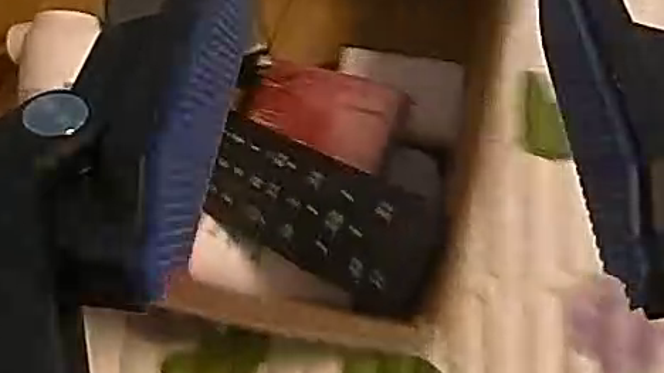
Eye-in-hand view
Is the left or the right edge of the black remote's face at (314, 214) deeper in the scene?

The left edge

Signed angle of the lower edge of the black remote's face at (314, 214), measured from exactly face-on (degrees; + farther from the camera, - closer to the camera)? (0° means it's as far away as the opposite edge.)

-24

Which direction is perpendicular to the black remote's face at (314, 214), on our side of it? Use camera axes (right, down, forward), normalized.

[-0.48, -0.38, -0.79]

